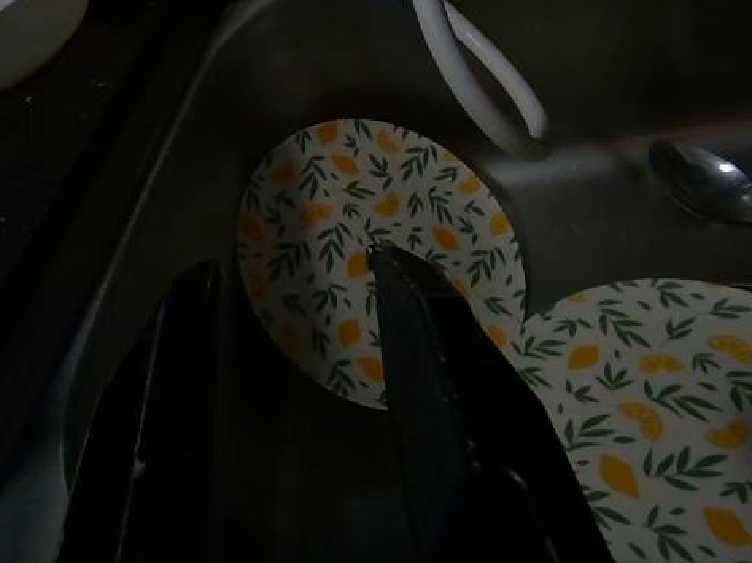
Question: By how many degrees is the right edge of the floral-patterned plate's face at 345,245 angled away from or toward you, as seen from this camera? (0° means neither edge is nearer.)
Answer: 22° away from me

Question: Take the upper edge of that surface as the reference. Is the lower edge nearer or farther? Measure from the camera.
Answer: nearer

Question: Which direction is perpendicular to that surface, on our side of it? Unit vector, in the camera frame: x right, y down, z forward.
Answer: (0.39, -0.32, -0.86)

